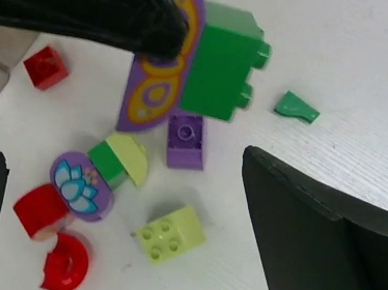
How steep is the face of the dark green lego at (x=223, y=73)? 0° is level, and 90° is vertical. 39 degrees
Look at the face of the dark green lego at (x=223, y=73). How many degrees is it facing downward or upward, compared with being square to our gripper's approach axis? Up by 22 degrees
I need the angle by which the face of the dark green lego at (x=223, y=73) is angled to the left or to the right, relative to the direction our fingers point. Left by 7 degrees
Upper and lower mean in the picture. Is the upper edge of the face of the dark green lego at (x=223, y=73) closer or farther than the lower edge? Closer
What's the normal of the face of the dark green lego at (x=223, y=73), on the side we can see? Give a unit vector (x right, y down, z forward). x=0.00, y=0.55, z=-0.84
